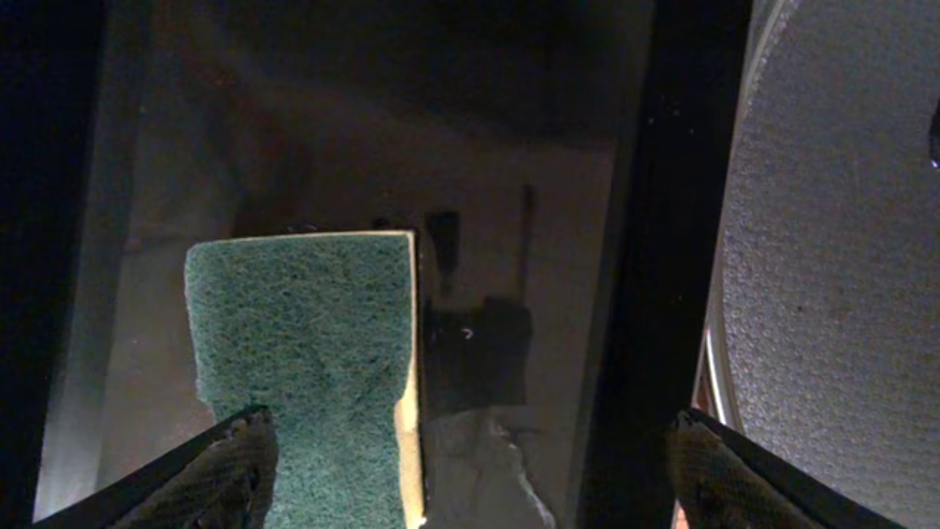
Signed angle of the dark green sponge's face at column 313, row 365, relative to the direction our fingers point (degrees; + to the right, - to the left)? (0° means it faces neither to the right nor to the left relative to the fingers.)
6
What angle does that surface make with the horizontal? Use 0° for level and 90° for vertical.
4°
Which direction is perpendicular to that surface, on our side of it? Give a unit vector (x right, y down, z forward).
(0.08, -0.01, -1.00)
